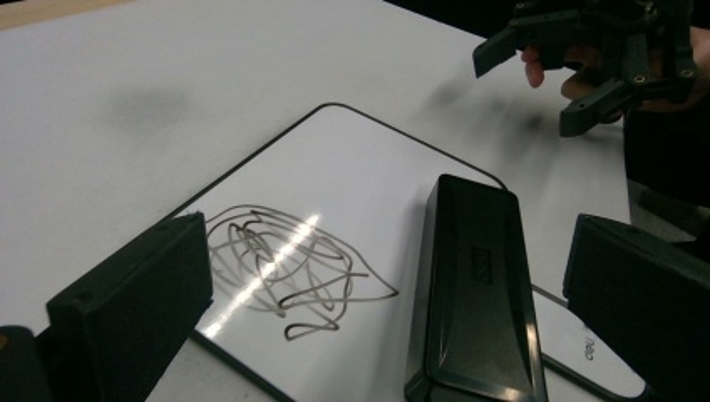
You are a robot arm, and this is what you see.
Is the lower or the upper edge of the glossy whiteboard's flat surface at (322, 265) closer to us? The lower edge
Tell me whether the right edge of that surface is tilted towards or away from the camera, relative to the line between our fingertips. Away from the camera
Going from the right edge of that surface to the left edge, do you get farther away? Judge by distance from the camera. No
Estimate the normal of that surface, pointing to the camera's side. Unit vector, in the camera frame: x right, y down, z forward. [0.19, -0.68, -0.71]
